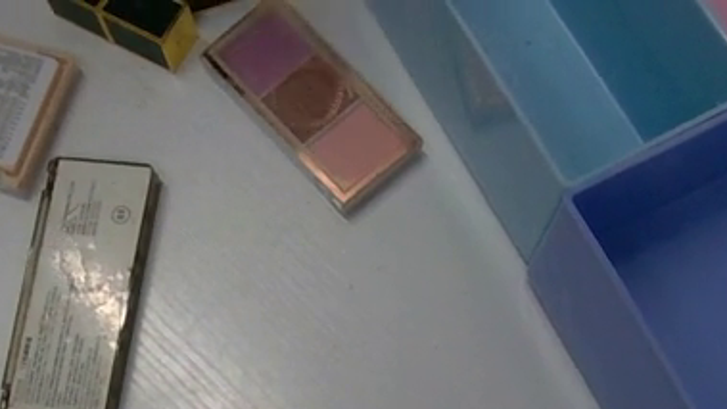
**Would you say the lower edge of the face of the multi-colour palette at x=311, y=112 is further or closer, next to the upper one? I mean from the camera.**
closer

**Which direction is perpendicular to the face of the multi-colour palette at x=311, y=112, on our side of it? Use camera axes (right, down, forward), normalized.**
(-0.03, -0.45, -0.89)

